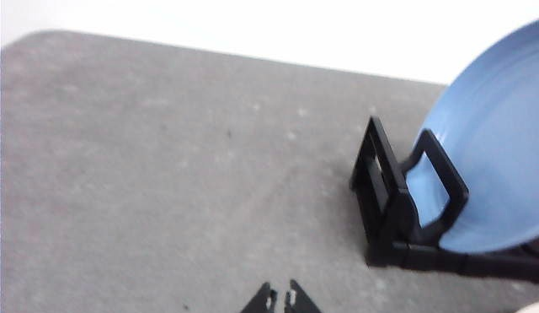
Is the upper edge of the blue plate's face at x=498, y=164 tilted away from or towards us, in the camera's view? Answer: Away.
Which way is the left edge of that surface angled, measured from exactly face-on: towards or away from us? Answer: Away.
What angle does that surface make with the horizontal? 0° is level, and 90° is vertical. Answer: 69°.
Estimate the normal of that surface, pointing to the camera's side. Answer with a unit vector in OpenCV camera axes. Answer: [-0.89, -0.41, -0.21]
